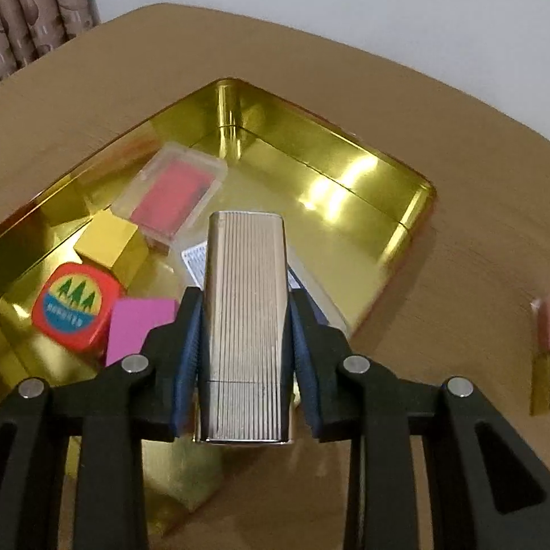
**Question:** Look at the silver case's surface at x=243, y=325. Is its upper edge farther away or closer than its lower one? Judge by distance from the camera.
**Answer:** Farther away.

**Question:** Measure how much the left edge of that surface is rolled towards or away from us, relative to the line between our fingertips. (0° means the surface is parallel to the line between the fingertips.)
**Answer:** Towards by 2°.

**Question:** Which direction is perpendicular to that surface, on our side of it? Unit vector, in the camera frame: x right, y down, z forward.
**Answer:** x=0.10, y=-0.43, z=-0.90

